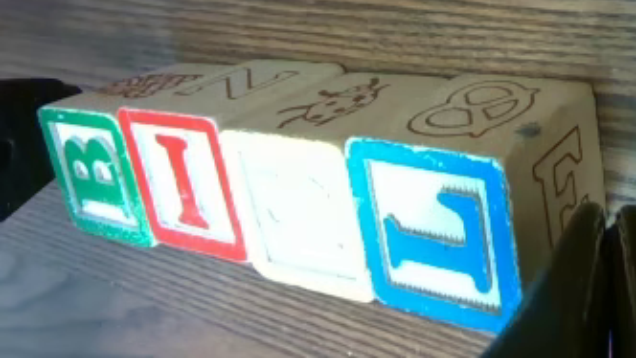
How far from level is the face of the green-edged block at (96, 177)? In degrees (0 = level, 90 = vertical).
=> 1 degree.
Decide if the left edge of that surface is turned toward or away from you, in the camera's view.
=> Away from me.
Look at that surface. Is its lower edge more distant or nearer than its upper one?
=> More distant.
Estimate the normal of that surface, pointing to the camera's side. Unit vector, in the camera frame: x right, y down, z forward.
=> (-0.71, 0.42, -0.57)
